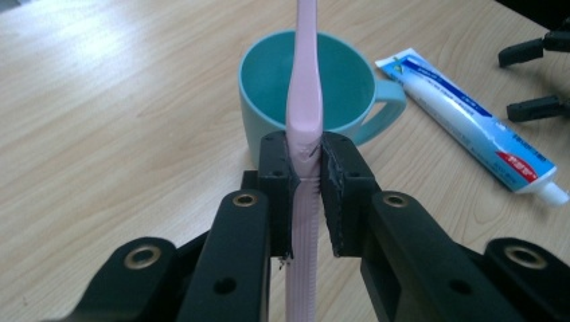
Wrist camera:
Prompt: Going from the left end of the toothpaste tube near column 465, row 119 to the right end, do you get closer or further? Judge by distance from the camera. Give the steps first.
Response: Ends: right column 562, row 203; left column 387, row 50
Axis, left to right (right, down, forward): [0.52, 0.74, -0.43]
Result: Closer

